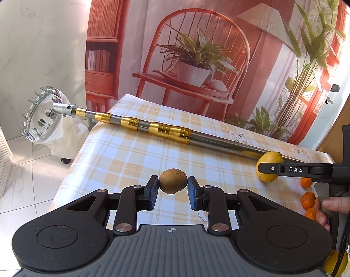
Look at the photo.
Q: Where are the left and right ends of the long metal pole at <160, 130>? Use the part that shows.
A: <52, 106> and <267, 156>
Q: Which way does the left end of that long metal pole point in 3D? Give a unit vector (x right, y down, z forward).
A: [-0.97, -0.23, -0.06]
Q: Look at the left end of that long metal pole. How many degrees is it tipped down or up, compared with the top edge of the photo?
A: 13 deg up
